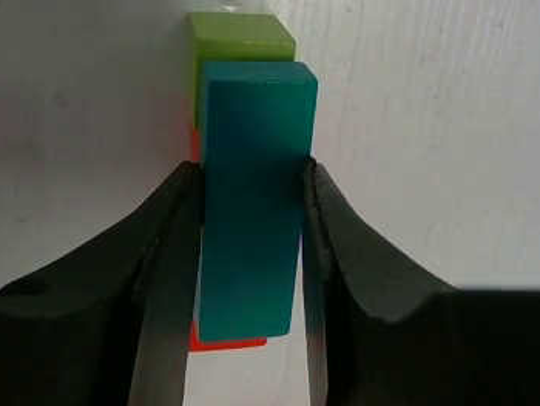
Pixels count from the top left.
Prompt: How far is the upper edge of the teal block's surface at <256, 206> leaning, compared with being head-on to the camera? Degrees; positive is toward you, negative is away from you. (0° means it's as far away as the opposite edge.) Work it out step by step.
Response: Normal (right, down, forward): (0.20, 0.51, -0.84)
Result: 31

